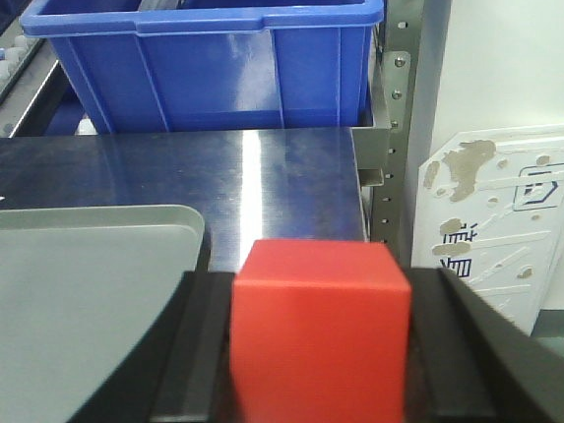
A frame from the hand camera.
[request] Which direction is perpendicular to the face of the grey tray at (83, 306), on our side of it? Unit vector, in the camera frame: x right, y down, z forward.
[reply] (-0.11, -0.69, -0.71)
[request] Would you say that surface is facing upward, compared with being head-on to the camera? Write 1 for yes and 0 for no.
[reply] 1
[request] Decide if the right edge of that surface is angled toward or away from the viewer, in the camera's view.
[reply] toward the viewer
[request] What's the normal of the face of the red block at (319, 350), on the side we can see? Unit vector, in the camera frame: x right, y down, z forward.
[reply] (-0.02, 0.27, -0.96)
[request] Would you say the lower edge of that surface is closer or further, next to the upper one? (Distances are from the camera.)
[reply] further
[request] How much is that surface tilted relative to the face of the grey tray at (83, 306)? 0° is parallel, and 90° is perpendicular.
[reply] 60°
